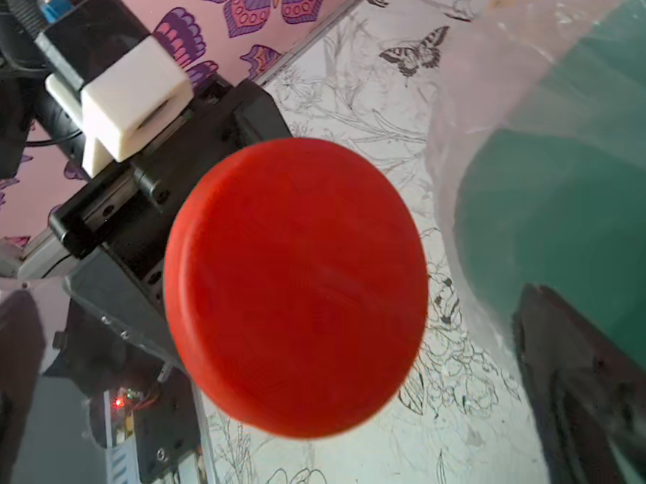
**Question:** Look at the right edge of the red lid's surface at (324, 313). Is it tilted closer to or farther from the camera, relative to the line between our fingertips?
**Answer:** farther

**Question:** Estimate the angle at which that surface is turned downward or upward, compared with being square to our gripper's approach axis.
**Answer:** 39° up

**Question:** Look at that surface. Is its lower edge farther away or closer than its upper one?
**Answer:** farther away

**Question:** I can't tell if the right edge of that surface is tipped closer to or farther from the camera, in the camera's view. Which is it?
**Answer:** farther

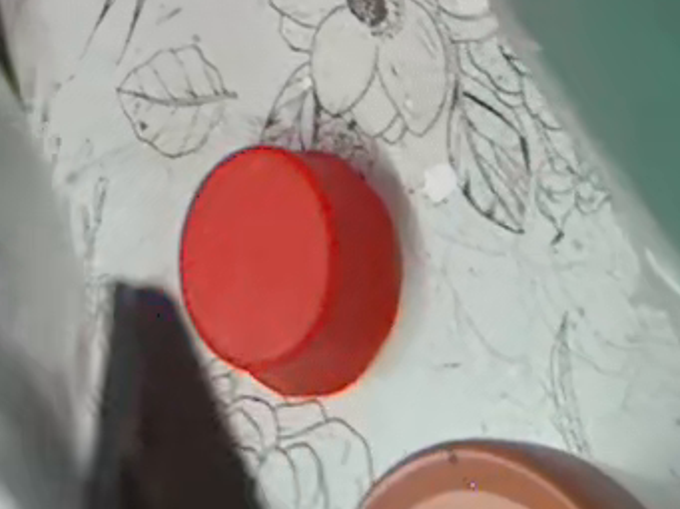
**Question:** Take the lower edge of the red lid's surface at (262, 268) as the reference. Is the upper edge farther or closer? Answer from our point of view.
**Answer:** farther

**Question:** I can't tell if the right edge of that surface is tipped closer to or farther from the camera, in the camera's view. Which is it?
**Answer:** closer

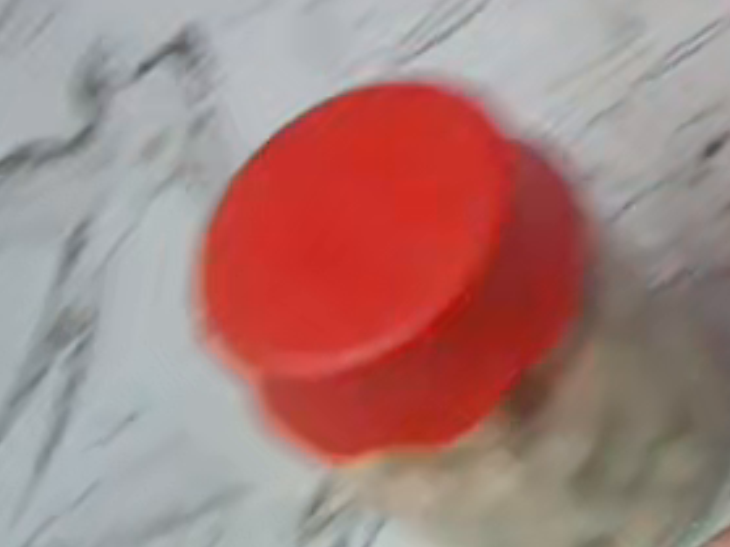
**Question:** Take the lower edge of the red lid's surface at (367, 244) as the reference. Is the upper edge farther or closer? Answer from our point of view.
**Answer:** farther

